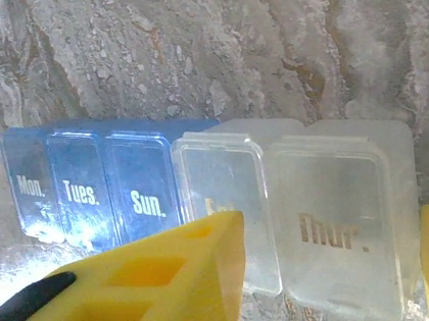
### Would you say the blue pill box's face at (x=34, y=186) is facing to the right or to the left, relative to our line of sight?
Left

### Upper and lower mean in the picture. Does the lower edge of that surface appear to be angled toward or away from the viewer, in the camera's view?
Away

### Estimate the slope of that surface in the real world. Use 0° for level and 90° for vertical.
7°

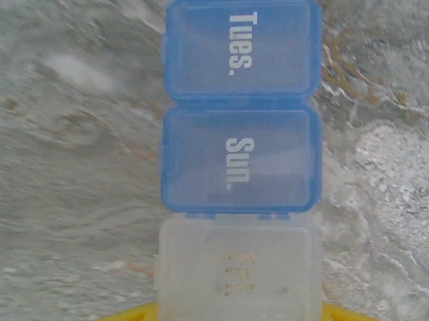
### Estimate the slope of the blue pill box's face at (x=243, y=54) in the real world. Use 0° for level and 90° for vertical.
19°

